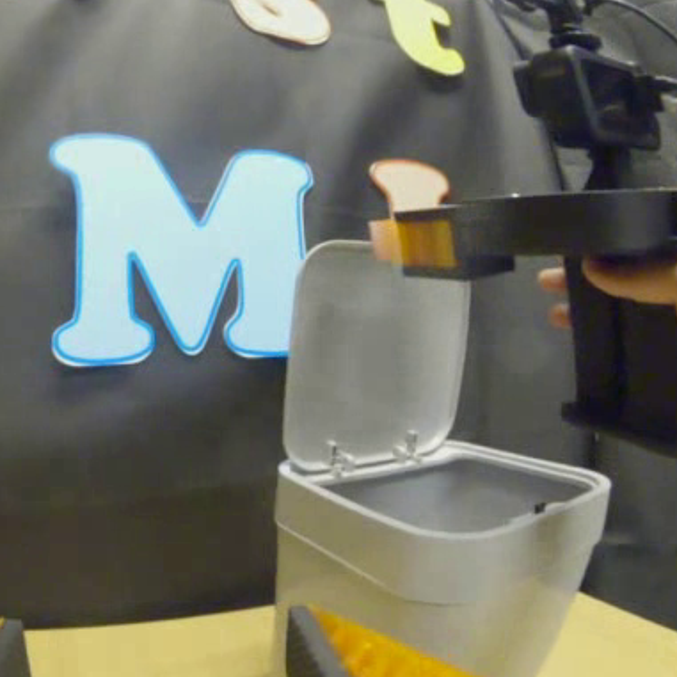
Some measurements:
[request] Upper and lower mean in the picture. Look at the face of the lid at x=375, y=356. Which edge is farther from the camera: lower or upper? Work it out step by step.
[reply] Normal (right, down, forward): (0.61, 0.12, -0.79)
Result: lower
